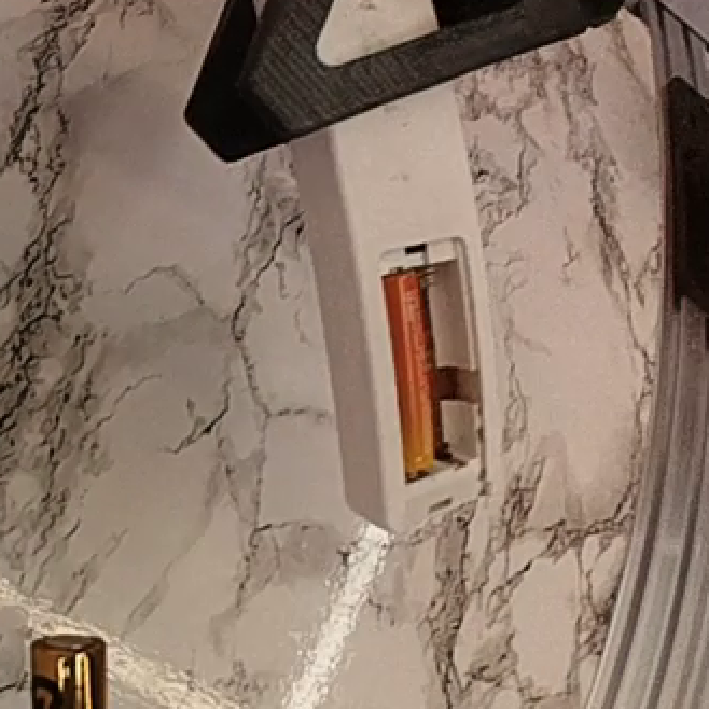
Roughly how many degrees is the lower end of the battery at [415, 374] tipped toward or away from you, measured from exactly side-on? 13° away
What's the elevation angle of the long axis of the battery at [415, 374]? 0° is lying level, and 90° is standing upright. 28°
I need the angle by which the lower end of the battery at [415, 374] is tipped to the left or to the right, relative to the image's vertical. 5° right
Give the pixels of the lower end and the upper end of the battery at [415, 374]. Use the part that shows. [421, 479] and [404, 270]
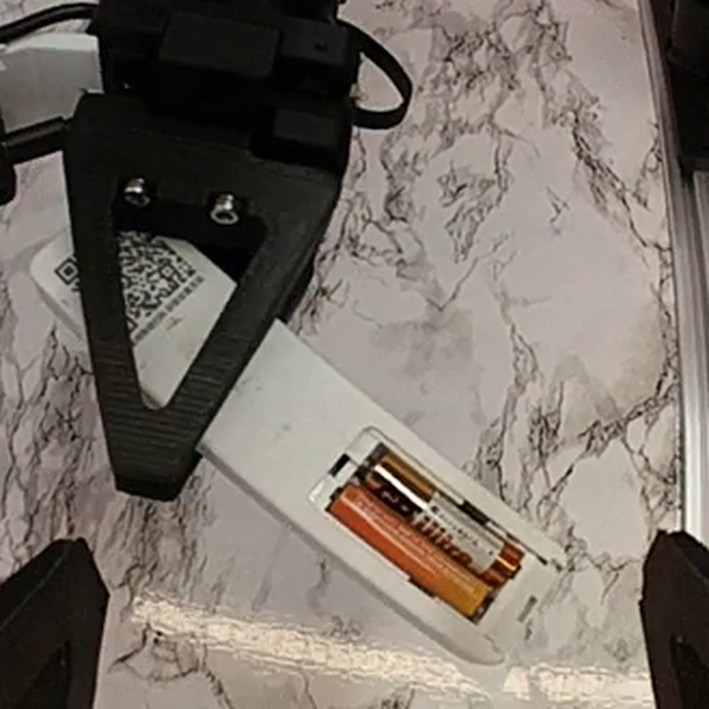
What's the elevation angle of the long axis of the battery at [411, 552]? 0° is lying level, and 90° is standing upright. 22°
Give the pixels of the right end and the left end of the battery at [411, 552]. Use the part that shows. [484, 609] and [340, 494]
